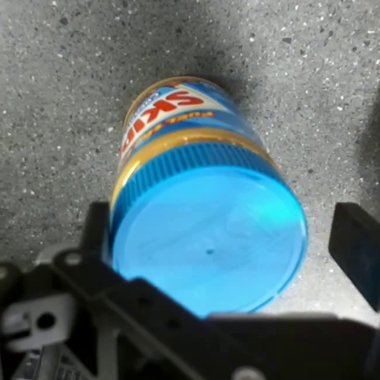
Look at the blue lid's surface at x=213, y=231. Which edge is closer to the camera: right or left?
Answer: Left.
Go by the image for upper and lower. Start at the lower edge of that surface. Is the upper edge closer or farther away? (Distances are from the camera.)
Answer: Closer.
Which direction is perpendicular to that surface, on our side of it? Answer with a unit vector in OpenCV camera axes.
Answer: [0.12, 0.45, -0.89]
